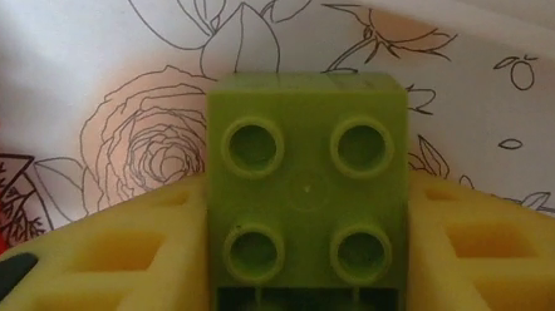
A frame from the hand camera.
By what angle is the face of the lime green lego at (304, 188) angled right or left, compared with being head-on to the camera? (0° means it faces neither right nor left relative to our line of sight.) Left by 1 degree.
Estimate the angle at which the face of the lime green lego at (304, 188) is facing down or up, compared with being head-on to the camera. Down by 21 degrees.
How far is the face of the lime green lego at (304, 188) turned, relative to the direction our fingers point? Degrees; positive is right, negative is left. -2
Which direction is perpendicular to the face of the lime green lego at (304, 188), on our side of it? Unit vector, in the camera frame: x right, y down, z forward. [-0.07, 0.29, -0.95]
